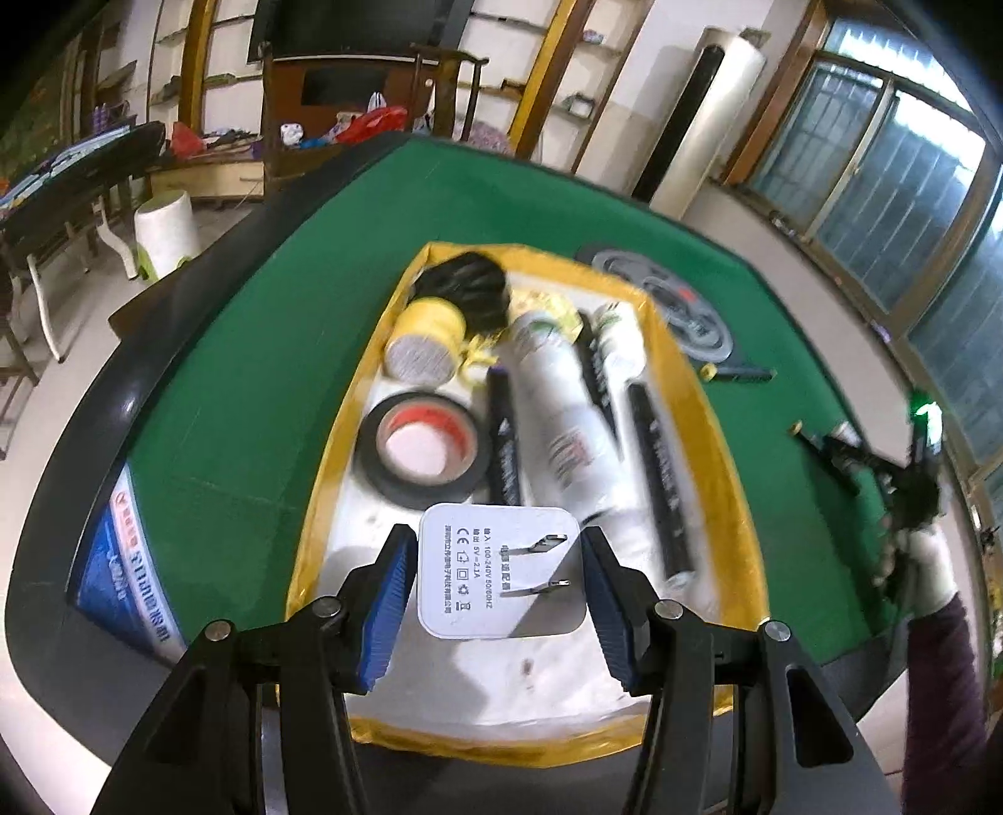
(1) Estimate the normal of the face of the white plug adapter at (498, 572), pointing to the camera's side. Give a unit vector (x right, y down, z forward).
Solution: (0.19, -0.46, -0.87)
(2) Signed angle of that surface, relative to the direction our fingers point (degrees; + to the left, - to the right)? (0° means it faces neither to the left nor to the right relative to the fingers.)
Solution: -12
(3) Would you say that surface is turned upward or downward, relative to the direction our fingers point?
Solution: Up.
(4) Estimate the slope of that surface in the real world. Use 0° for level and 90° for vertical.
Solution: 13°.
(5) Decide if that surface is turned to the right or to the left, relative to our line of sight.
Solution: Right.
